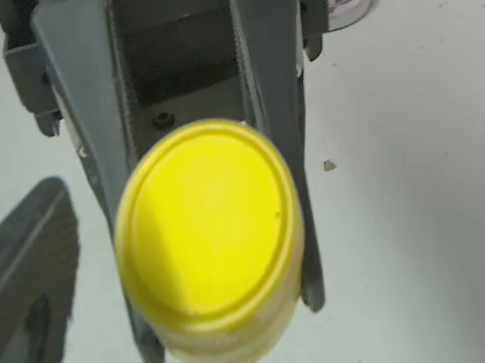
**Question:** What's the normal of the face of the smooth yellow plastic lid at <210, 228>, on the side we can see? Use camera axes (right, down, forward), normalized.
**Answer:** x=0.02, y=-0.21, z=-0.98

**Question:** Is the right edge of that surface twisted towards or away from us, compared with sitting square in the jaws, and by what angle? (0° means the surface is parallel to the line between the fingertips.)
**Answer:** Away by 2 degrees

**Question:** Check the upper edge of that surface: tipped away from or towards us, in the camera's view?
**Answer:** Away

